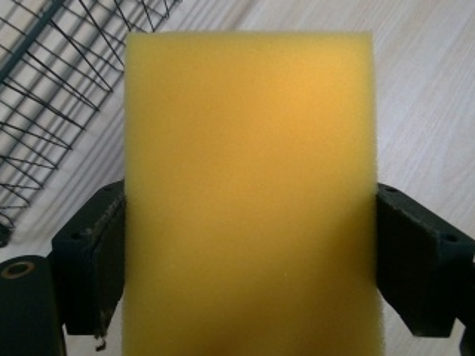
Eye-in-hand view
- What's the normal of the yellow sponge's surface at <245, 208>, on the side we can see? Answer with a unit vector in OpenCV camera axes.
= (0.06, 0.01, -1.00)
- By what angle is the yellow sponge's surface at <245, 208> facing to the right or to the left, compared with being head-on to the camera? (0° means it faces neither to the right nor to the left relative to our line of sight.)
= 5 deg right
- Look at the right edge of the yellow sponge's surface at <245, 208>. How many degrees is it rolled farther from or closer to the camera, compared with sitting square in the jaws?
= 0 deg
